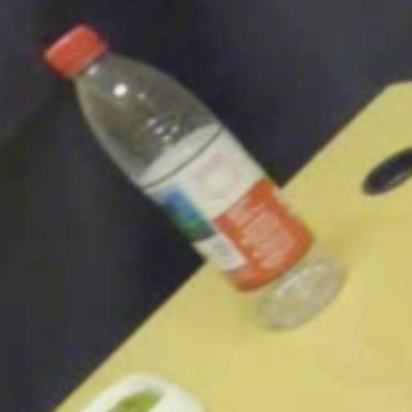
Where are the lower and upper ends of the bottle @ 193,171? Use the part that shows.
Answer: 314,313 and 61,38
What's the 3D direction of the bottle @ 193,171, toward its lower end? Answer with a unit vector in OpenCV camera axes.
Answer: (0.61, 0.79, 0.11)
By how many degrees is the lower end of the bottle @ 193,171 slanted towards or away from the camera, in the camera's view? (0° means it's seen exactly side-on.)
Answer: 4 deg away from the camera.
